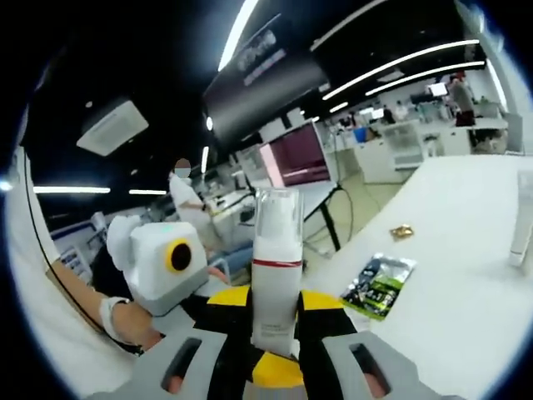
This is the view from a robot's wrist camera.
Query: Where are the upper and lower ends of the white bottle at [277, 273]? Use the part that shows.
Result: [282, 188] and [272, 355]
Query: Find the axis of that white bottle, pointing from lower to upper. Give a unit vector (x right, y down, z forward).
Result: (0.07, -0.98, 0.17)
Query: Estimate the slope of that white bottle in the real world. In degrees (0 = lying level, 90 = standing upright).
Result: 54 deg.
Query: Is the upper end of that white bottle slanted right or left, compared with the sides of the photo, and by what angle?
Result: Right by 3 deg.
